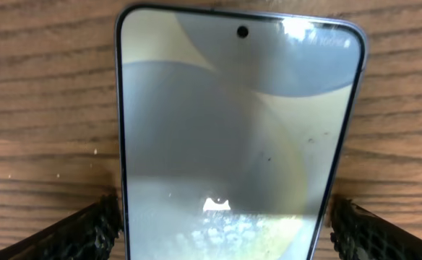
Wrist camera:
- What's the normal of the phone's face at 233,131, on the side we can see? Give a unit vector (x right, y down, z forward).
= x=-0.05, y=0.29, z=-0.96
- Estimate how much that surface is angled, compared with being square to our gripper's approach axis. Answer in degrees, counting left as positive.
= -1
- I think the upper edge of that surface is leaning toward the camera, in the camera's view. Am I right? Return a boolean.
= true
